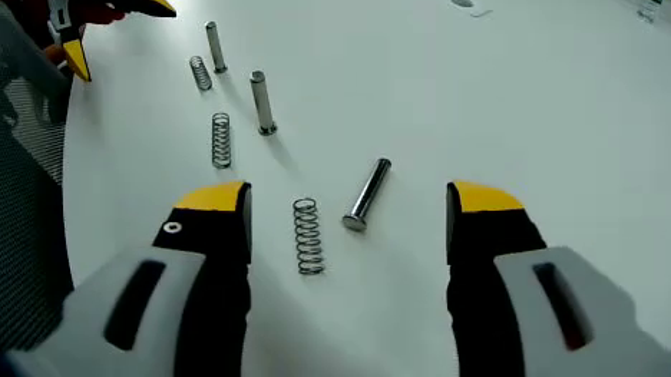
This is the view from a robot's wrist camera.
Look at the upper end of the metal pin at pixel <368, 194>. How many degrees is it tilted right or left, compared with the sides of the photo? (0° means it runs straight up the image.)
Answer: 27° right.
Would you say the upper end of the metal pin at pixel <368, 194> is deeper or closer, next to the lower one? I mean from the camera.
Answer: Deeper.
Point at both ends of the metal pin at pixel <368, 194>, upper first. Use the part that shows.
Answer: <385, 158> and <350, 229>
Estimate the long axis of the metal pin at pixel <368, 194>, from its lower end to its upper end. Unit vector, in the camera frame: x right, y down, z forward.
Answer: (0.43, -0.72, 0.55)
